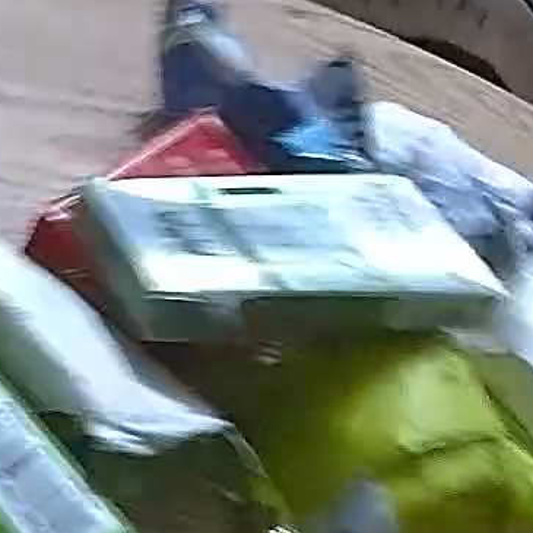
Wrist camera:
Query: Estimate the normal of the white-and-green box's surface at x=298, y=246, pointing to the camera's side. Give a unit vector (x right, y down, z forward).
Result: x=0.24, y=-0.82, z=-0.52
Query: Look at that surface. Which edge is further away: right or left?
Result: the right edge
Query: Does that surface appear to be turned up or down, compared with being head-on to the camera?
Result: up
